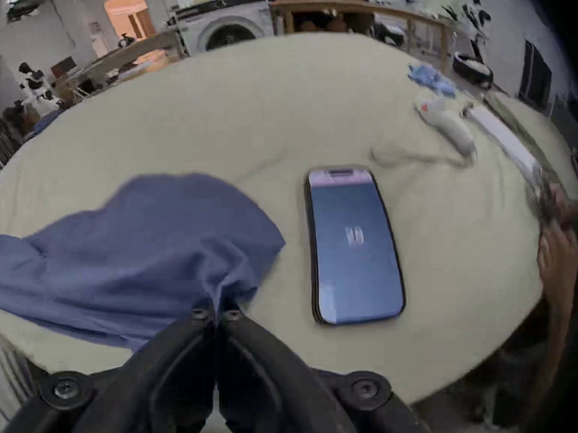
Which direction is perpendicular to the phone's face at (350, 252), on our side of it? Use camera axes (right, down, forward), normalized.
(0.00, -0.58, -0.82)
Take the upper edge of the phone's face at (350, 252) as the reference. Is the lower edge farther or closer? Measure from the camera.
Closer.
